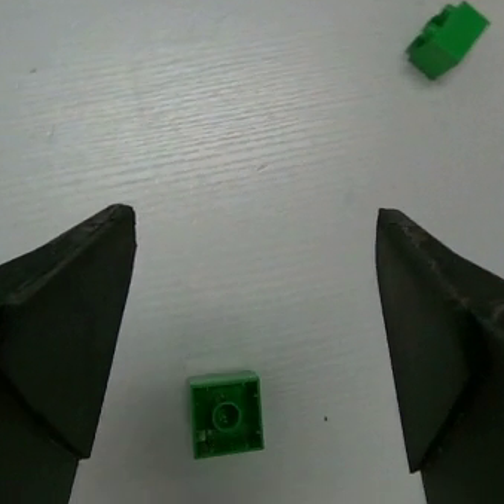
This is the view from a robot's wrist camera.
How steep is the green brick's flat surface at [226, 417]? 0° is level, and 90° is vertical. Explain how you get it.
Normal (right, down, forward): [0.22, 0.01, -0.98]
Up: [0.16, 0.01, -0.99]
Result: 3 degrees.
